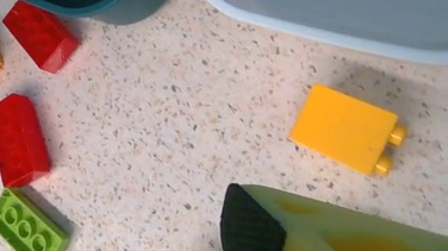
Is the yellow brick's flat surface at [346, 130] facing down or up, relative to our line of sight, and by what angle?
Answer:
up by 5°
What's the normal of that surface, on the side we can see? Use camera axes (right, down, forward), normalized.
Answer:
[-0.31, -0.09, -0.95]
